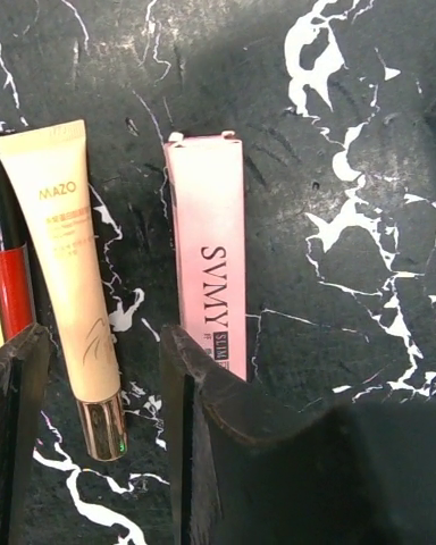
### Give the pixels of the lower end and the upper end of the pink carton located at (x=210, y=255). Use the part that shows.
(x=219, y=379) and (x=202, y=129)

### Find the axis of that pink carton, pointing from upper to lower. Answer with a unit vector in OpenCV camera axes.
[0.06, 0.92, 0.38]

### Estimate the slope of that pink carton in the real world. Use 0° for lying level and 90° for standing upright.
0°

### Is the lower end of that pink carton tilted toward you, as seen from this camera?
No

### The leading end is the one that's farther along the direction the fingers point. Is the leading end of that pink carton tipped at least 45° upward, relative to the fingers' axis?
Yes

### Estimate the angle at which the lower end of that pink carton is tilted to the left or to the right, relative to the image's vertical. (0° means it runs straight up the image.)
Right by 4°

